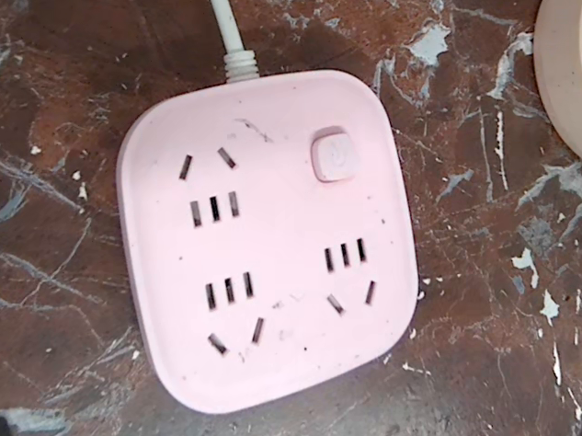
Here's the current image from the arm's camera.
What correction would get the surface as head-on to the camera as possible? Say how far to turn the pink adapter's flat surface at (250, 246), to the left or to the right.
turn it left by 16 degrees
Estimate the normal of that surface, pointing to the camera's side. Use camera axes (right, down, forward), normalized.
(0.33, 0.07, -0.94)
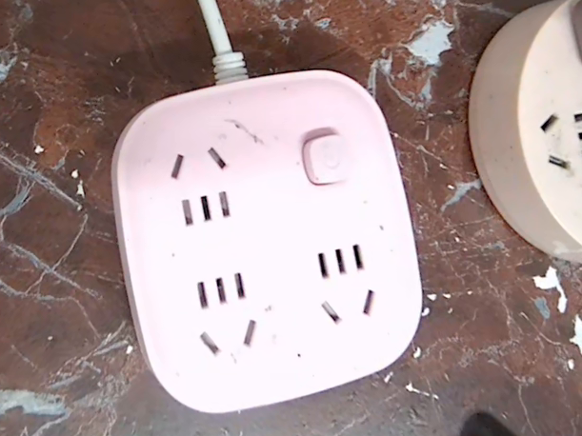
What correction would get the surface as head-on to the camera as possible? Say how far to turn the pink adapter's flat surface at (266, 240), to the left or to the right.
turn it left by 18 degrees
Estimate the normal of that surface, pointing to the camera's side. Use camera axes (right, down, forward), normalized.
(0.35, 0.05, -0.94)
